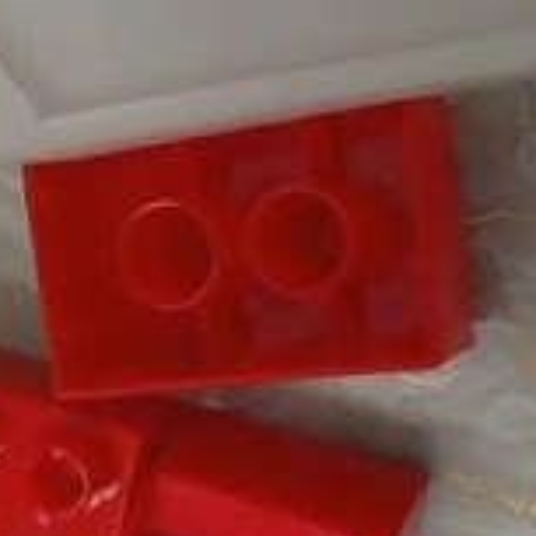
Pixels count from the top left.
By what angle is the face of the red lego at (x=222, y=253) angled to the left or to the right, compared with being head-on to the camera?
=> left by 19 deg
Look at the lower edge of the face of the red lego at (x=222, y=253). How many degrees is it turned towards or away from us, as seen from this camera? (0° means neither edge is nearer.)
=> away by 4 deg
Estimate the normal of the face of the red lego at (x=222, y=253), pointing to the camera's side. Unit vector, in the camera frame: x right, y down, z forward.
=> x=-0.29, y=0.08, z=-0.95
